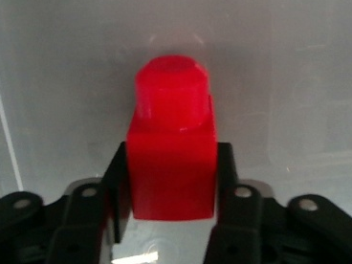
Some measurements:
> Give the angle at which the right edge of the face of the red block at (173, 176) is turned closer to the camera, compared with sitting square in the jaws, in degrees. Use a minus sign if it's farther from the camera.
2
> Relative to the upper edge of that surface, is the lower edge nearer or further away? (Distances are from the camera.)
further away
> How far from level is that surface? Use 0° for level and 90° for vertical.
8 deg
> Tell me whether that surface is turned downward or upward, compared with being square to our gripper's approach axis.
downward
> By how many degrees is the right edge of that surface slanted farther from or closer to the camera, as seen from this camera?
closer to the camera by 6 deg
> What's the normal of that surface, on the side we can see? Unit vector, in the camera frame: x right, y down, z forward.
x=-0.09, y=0.46, z=-0.88
